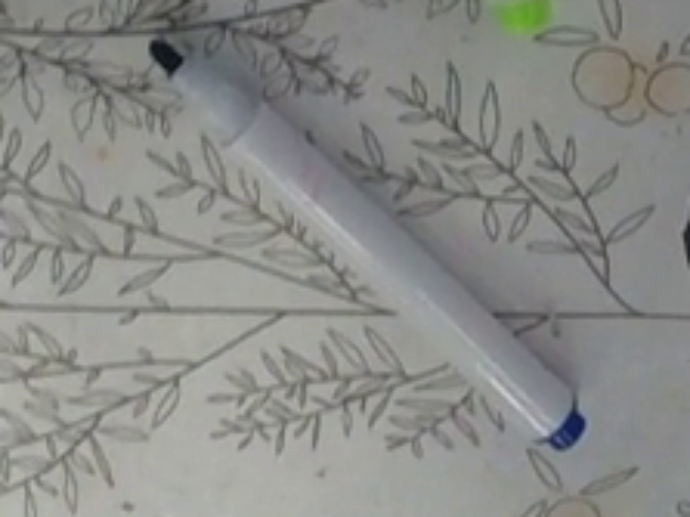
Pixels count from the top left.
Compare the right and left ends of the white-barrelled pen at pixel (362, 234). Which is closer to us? Left.
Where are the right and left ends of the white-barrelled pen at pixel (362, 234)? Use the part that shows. (578, 439) and (156, 37)
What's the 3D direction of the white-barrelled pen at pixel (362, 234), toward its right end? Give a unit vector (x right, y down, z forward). [0.68, 0.64, 0.35]
